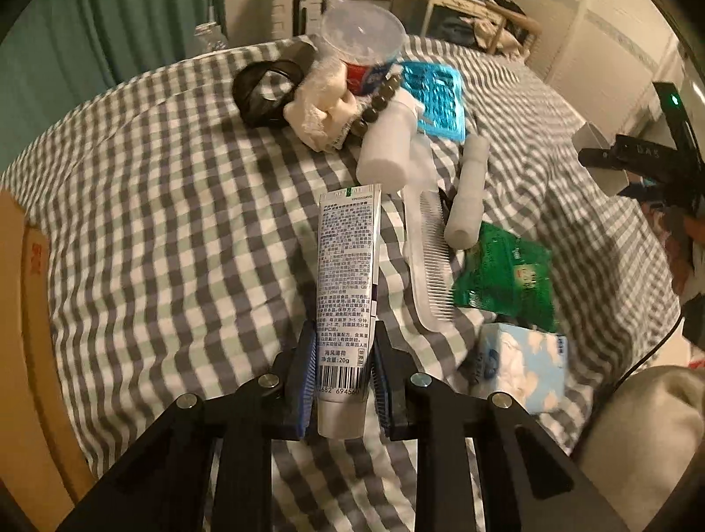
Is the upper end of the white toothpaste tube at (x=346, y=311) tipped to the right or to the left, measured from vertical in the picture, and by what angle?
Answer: 2° to the right
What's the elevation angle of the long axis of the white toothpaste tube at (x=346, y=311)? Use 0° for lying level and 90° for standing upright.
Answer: 13°
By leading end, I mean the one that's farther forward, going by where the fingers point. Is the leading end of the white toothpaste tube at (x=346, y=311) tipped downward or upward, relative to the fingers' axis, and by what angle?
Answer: 63° upward
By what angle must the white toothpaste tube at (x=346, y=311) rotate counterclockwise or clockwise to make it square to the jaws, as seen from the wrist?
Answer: turn it 2° counterclockwise
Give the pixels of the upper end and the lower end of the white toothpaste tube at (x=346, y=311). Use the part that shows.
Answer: (x=351, y=182) and (x=341, y=439)
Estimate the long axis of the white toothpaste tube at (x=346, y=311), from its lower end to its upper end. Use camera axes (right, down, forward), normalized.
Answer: [0.03, -0.98, 0.17]
